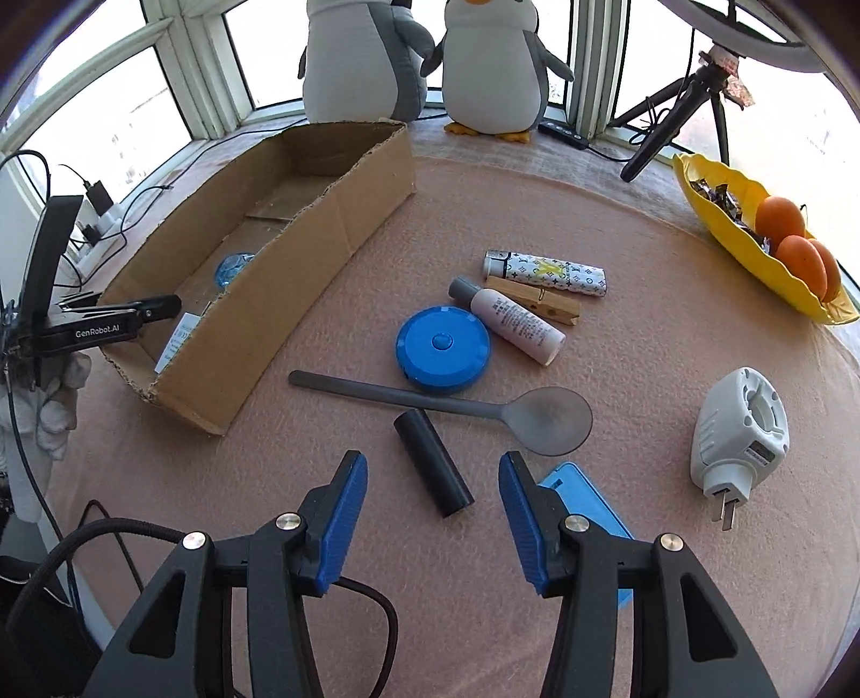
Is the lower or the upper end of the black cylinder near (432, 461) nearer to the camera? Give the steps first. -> Ends: upper (408, 410); lower (457, 511)
Axis, lower to upper (right, down, forward): [-0.43, -0.77, 0.47]
Result: lower
